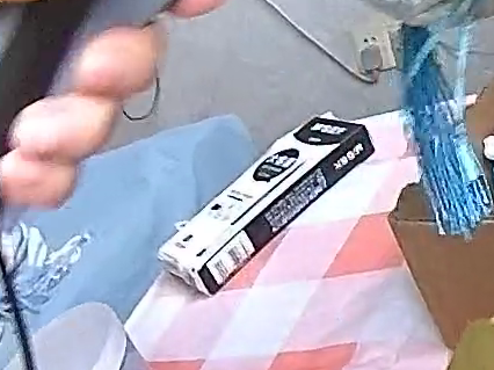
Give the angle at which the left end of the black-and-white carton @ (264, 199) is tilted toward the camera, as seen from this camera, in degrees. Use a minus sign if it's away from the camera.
23

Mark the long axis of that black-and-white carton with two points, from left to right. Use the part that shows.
(175, 287) and (359, 116)

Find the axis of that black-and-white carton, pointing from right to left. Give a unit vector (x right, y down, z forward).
x=-0.73, y=0.58, z=-0.37

